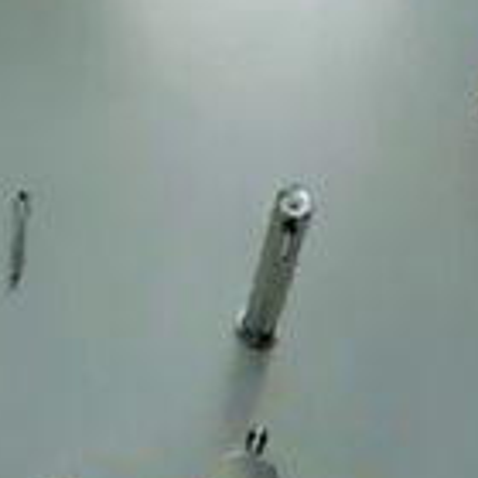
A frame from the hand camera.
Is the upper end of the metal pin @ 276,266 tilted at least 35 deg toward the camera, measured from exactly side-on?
Yes

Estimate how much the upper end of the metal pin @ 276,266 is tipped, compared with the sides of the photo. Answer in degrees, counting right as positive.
17

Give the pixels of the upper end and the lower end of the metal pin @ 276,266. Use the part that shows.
298,185 and 250,345

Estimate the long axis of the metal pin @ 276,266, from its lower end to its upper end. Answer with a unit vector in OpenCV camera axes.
(0.18, -0.72, -0.67)

